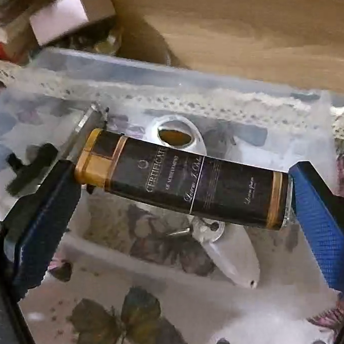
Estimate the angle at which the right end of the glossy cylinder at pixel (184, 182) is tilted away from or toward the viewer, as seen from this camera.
3° toward the viewer
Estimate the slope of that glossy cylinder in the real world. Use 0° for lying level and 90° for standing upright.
5°
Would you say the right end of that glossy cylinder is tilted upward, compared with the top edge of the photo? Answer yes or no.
No
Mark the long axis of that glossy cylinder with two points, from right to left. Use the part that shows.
(292, 205) and (78, 151)
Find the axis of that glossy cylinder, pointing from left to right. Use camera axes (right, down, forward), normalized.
(0.96, 0.26, -0.09)
